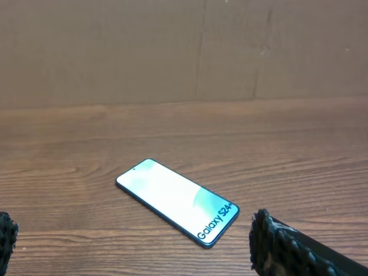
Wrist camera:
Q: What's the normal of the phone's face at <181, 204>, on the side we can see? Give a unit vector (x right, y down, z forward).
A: [0.05, -0.85, -0.53]
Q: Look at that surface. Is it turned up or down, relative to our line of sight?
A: Up
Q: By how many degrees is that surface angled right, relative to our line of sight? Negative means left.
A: 5
